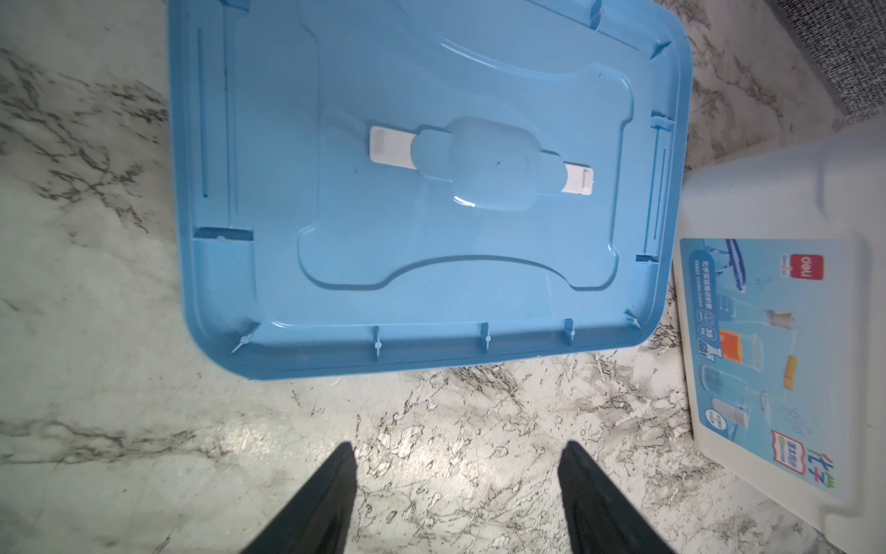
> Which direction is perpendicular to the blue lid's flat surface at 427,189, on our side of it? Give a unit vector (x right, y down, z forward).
(0.33, 0.11, -0.94)
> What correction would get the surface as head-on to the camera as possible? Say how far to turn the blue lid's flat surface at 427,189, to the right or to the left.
Turn it 17° to the left
